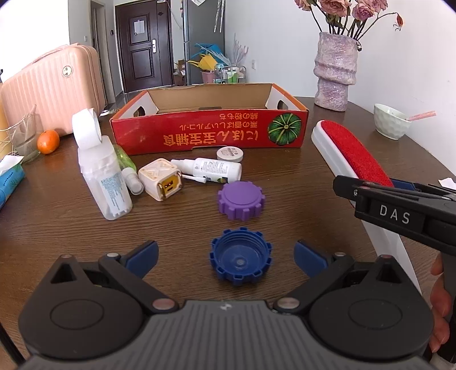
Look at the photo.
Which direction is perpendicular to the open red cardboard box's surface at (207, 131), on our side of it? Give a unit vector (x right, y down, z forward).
[0.08, 0.65, -0.75]

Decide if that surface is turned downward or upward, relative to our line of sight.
Down

